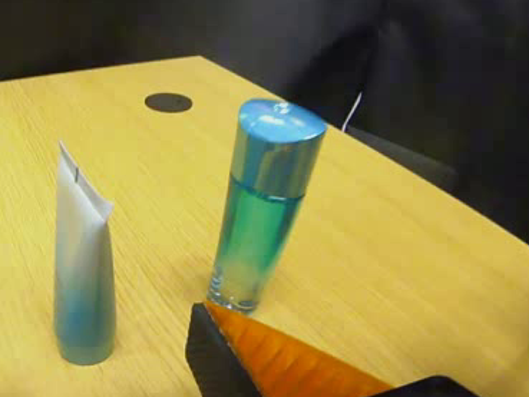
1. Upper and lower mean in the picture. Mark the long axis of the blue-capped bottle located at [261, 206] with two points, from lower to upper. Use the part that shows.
[226, 307] and [289, 103]
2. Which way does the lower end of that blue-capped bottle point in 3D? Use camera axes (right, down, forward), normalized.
(-0.19, 0.75, 0.64)
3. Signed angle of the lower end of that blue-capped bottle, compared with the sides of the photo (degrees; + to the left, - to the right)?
17
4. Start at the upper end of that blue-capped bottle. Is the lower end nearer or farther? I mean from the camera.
Farther
